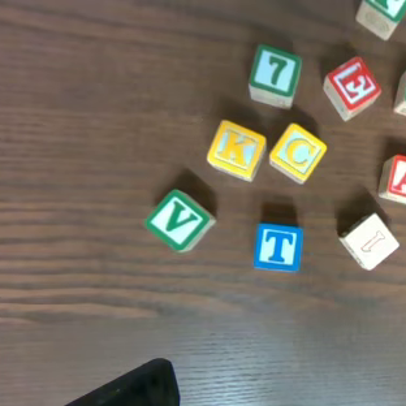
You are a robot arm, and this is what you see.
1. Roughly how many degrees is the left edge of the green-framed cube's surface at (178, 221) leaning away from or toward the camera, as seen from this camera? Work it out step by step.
Normal (right, down, forward): x=-0.15, y=-0.07, z=-0.99
Result: away by 11°
